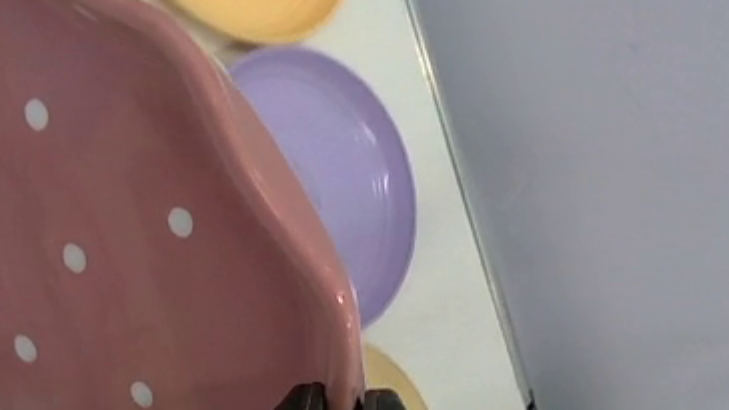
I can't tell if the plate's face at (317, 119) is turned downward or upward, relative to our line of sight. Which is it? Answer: upward
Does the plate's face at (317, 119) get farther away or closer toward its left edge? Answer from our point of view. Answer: closer
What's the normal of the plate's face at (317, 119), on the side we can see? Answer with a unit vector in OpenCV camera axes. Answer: (0.72, -0.11, -0.68)
